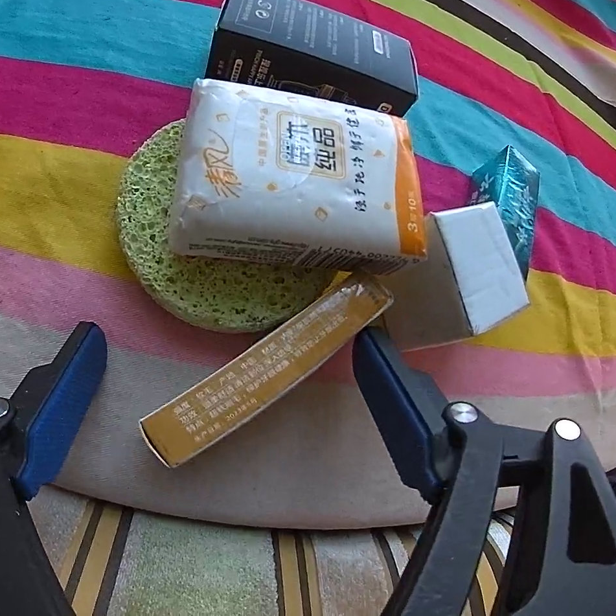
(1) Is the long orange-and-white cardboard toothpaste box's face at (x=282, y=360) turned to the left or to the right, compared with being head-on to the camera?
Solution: Right.
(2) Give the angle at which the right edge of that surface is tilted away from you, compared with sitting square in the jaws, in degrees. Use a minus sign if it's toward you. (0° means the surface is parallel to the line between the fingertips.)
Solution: 7
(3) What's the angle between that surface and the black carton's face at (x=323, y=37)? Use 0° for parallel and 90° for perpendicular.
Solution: 5 deg.
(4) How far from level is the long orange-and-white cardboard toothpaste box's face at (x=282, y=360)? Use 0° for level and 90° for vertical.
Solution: 4 deg.
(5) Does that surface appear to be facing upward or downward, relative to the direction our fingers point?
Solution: Up.
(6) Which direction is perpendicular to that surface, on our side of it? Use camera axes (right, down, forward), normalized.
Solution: x=0.32, y=-0.24, z=-0.92
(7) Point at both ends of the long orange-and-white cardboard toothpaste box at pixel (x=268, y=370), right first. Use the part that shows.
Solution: (x=378, y=280) and (x=151, y=449)
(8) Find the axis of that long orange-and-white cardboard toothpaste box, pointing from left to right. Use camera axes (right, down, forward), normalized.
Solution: x=0.73, y=-0.56, z=0.39
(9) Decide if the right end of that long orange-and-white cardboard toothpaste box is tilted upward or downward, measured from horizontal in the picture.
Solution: Up.
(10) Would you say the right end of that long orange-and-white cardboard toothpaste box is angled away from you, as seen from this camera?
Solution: Yes.
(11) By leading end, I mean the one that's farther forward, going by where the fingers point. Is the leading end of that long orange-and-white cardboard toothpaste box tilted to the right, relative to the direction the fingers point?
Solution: Yes.
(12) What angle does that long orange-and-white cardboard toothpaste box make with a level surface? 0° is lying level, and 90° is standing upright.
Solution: 1 deg.
